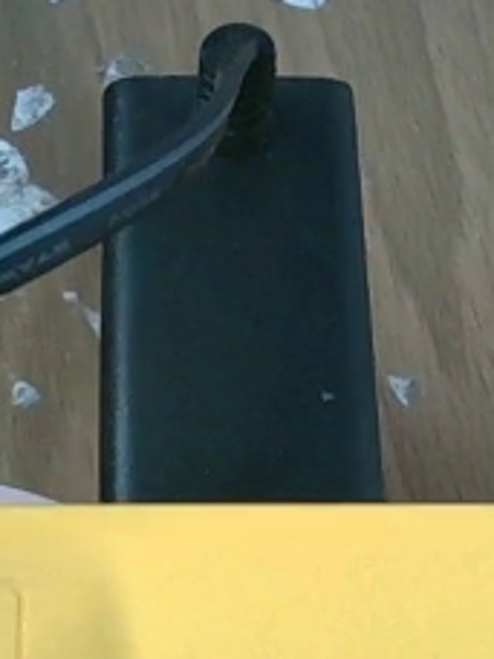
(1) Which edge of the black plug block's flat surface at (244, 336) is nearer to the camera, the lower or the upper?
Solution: lower
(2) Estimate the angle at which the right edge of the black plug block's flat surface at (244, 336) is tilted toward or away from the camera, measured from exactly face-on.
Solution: away by 5°
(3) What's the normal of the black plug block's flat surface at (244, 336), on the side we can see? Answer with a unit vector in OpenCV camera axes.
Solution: x=0.08, y=-0.40, z=-0.91
